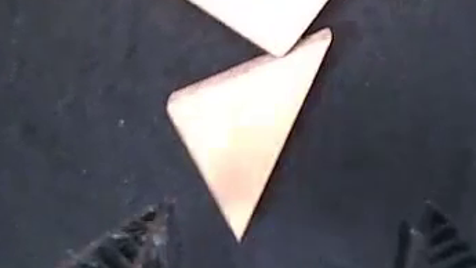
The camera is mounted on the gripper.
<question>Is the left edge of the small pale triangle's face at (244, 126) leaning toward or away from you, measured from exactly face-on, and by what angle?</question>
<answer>Away by 3 degrees.</answer>
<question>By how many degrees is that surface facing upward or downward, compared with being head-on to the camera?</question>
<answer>Down by 26 degrees.</answer>
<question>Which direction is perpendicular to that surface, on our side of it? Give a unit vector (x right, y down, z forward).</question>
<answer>[-0.06, 0.45, -0.89]</answer>
